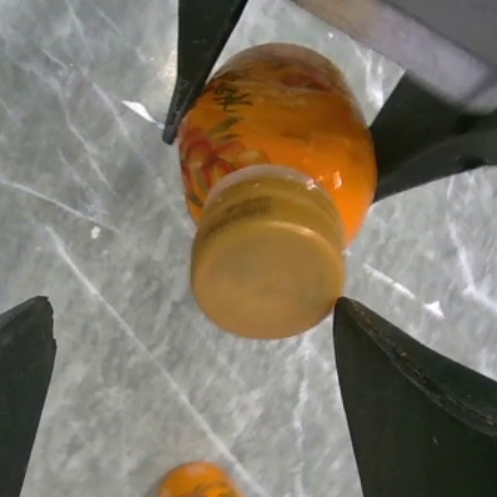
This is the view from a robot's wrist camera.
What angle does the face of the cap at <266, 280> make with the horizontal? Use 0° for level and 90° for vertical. 29 deg
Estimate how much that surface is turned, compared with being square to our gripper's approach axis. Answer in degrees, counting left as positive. 2
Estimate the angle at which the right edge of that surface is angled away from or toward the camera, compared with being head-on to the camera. Away by 3 deg
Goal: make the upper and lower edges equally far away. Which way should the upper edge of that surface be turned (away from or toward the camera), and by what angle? Turn it away from the camera by 36 deg
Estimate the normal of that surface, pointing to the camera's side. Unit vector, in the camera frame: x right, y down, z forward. x=0.01, y=0.54, z=-0.84
